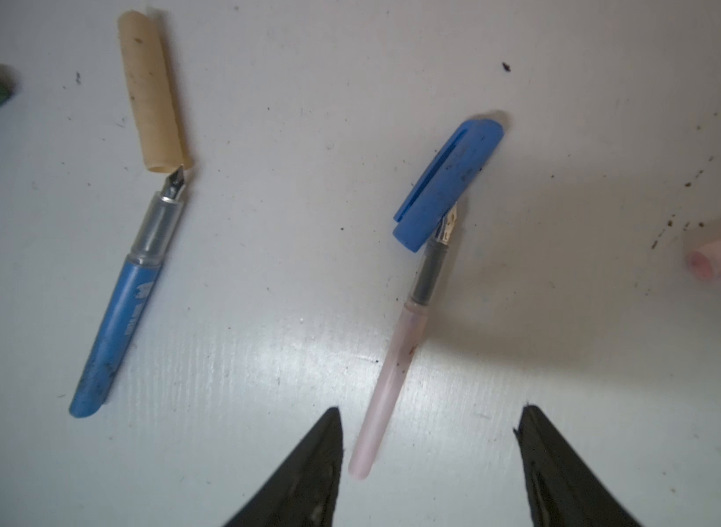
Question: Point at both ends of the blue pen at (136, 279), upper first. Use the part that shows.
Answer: (182, 167) and (80, 417)

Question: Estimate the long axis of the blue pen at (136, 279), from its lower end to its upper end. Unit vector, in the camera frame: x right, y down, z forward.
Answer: [0.44, -0.87, -0.23]

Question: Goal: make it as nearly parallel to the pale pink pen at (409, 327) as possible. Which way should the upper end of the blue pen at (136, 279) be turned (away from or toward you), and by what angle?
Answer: turn it away from me by 2°

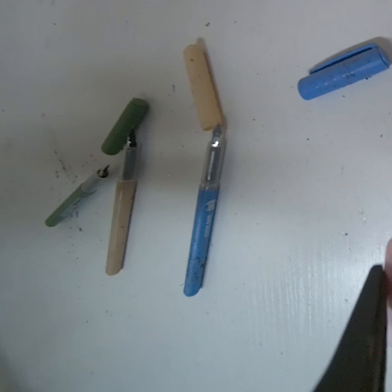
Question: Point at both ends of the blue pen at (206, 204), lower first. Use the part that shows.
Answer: (191, 296) and (219, 124)

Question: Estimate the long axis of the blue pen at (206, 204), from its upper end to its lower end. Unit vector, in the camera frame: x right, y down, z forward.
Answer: [-0.07, 0.91, 0.41]

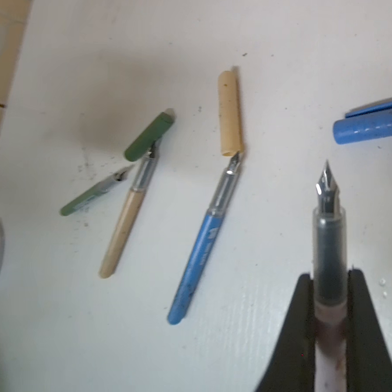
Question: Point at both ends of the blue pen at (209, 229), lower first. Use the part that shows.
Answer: (173, 324) and (239, 152)

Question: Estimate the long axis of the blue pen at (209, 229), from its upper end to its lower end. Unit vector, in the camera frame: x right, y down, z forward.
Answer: [-0.30, 0.88, 0.36]

